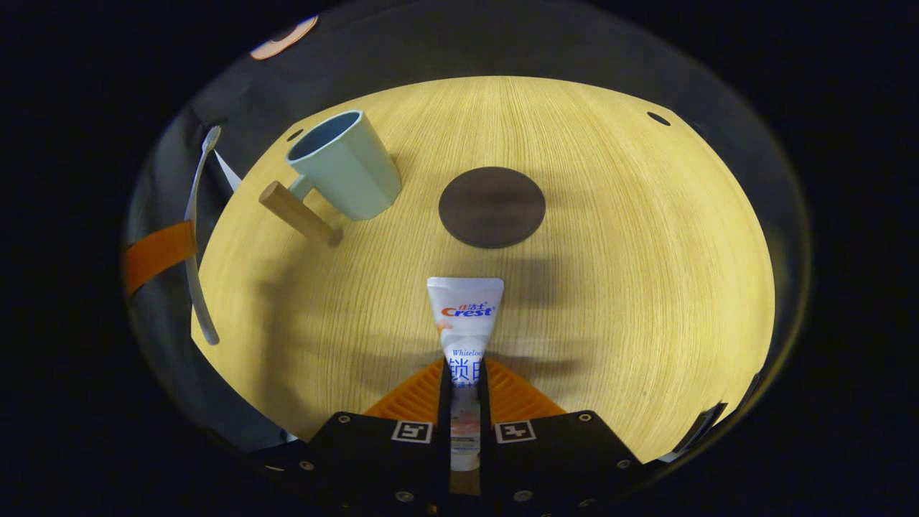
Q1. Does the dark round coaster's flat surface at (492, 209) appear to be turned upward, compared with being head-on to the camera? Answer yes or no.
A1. yes

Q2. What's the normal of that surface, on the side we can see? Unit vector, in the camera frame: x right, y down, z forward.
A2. (-0.12, -0.39, -0.91)

